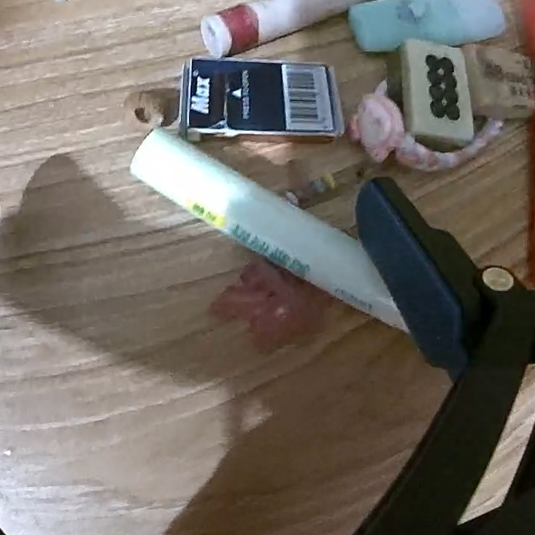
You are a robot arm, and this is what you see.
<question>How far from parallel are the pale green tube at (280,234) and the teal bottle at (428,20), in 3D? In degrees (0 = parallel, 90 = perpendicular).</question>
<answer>41°</answer>
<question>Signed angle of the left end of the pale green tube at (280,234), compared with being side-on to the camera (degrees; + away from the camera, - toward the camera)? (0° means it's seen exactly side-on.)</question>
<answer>-3</answer>
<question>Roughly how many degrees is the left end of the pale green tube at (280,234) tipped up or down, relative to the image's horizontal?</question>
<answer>31° up</answer>
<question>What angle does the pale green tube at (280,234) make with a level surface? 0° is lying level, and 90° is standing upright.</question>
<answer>1°</answer>
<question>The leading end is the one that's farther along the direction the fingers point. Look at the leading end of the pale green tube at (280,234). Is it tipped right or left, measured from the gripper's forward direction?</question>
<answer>Left</answer>
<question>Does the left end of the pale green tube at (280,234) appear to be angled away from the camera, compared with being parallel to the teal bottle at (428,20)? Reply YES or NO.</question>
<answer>YES</answer>
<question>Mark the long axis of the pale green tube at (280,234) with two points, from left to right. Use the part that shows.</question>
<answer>(140,144) and (422,315)</answer>
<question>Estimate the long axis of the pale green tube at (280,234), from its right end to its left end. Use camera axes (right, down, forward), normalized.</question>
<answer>(-0.84, -0.54, -0.07)</answer>
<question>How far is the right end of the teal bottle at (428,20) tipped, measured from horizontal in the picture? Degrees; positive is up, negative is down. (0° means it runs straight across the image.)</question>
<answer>4</answer>
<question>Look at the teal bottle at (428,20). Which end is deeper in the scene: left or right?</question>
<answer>Right</answer>
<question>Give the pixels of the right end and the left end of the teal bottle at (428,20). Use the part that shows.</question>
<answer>(506,15) and (348,25)</answer>
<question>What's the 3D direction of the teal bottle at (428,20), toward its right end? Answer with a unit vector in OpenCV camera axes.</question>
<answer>(0.98, -0.13, 0.18)</answer>
